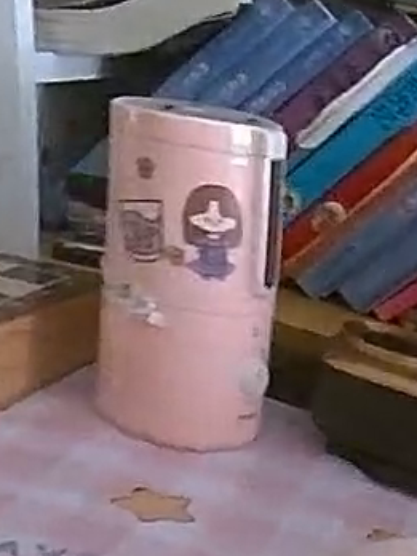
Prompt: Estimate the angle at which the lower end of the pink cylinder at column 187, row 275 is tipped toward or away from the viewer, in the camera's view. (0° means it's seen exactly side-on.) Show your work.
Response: Ends: lower column 172, row 446; upper column 193, row 104
Axis, upper to lower (right, down, forward): (-0.12, 0.97, 0.21)
Result: 13 degrees away from the viewer

